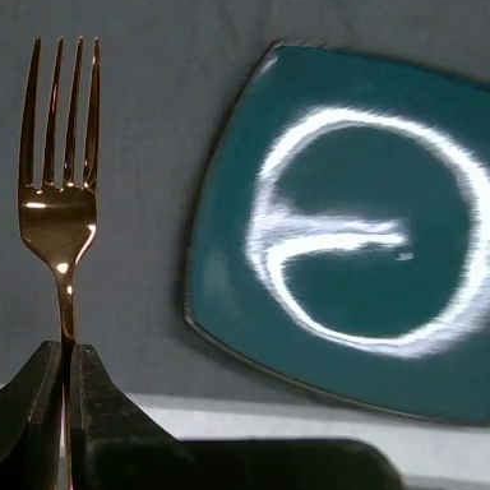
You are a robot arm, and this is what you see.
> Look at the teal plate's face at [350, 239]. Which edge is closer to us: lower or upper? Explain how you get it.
Normal (right, down, forward): [0.24, -0.15, -0.96]
Result: the lower edge
